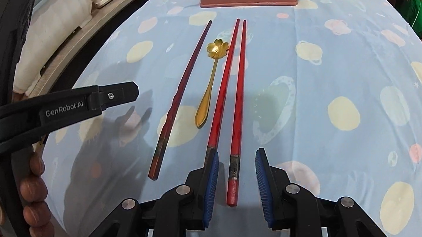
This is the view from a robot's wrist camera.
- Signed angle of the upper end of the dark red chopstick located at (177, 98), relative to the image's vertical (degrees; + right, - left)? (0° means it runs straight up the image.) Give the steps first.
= Ends: upper (211, 20); lower (152, 179)
Result: 20
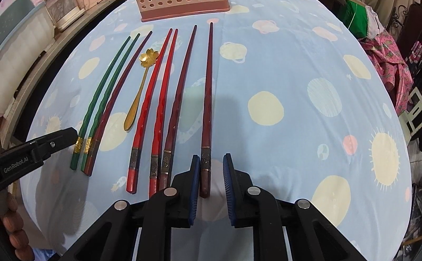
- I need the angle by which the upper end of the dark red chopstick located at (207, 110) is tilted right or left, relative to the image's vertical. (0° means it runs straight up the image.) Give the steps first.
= Ends: upper (211, 22); lower (204, 198)
Result: 2 deg right
